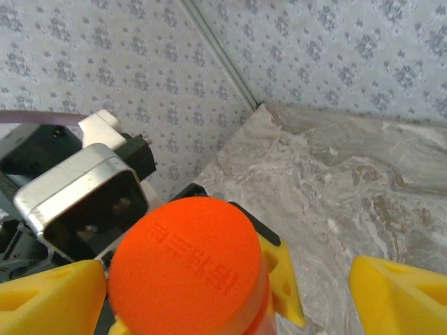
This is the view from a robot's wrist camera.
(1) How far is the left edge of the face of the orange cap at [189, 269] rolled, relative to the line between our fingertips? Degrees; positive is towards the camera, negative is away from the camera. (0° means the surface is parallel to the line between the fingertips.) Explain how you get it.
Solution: Normal (right, down, forward): [-0.06, -0.63, -0.77]
Line between the fingertips: [1.00, -0.02, -0.01]
Result: -2
